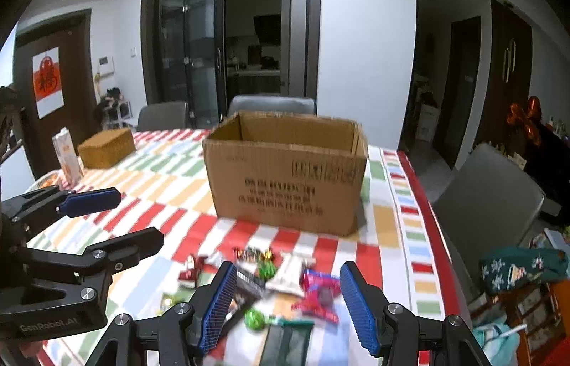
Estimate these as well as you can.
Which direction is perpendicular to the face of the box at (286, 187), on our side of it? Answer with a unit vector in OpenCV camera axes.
(-0.24, 0.56, -0.79)
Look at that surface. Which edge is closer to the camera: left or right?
Right
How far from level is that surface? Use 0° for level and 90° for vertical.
87°
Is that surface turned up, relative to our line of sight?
No
